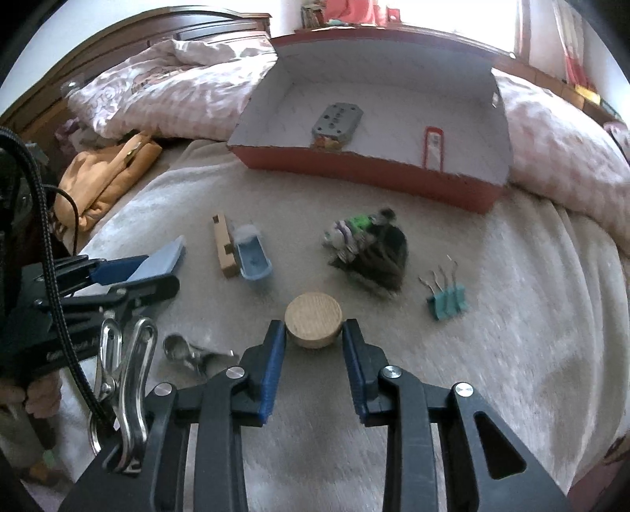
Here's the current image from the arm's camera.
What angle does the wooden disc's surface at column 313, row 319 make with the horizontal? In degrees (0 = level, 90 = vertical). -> 6°
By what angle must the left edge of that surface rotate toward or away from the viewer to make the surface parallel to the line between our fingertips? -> turn it toward the viewer by 4°
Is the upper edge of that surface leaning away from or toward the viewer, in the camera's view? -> away
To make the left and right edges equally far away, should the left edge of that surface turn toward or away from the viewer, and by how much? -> turn it toward the viewer by 5°
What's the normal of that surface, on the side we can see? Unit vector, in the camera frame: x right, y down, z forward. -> [-0.06, -0.72, -0.69]
